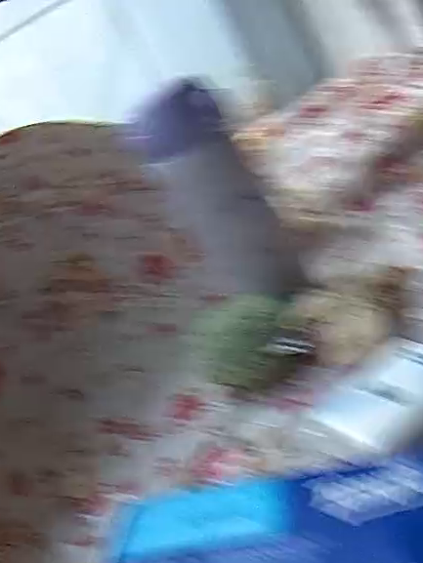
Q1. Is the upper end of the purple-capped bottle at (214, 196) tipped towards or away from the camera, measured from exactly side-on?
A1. Towards.

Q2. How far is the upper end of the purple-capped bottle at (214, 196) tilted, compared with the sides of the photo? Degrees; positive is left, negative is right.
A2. 28

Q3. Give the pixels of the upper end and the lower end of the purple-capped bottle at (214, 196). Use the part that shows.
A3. (158, 91) and (269, 303)

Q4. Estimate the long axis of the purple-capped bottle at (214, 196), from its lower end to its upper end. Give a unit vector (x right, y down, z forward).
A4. x=-0.43, y=-0.82, z=-0.38

